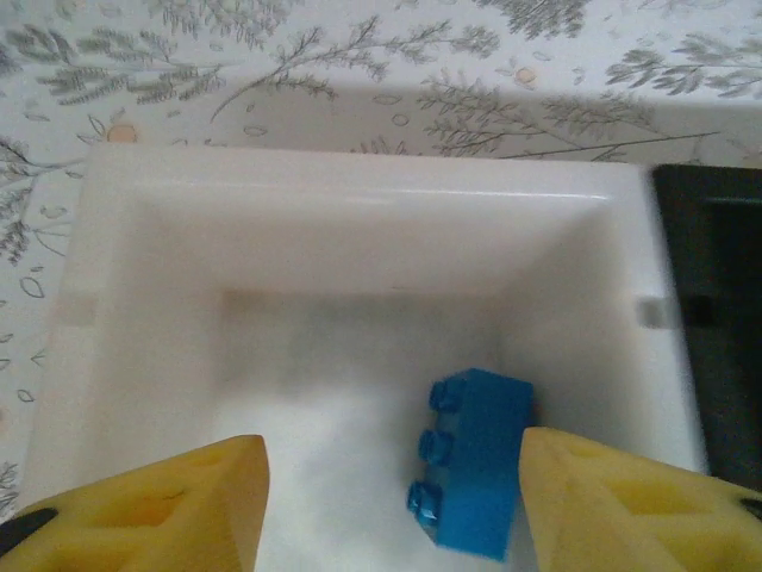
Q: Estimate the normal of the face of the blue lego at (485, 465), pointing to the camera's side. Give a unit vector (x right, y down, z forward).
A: [-0.01, -0.28, -0.96]
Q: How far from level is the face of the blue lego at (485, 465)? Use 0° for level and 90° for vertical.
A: 5 degrees
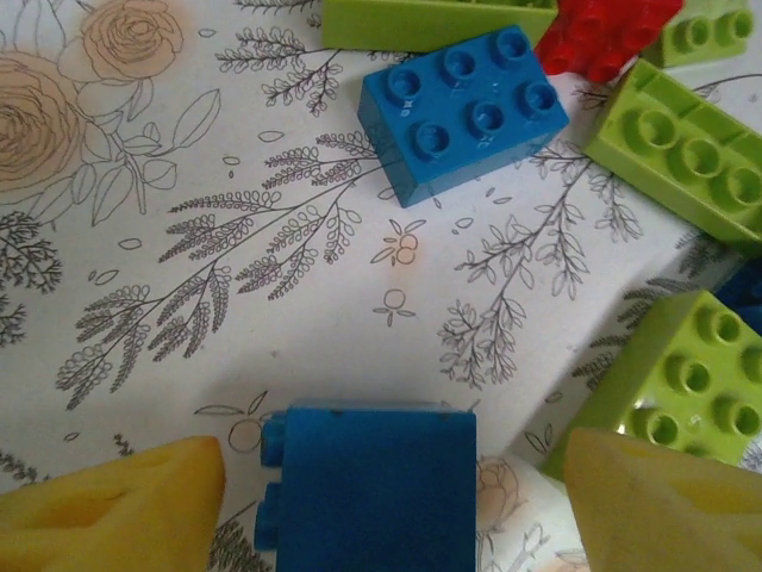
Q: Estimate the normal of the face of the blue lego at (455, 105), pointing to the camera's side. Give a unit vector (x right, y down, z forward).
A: [0.15, -0.14, -0.98]
